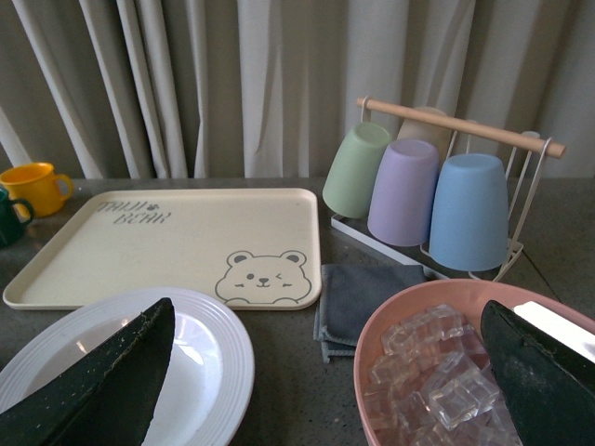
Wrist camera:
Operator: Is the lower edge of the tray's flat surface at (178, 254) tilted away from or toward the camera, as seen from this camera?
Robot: Toward.
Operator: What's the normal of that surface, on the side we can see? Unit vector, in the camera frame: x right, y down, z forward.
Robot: [-0.02, -0.84, -0.54]
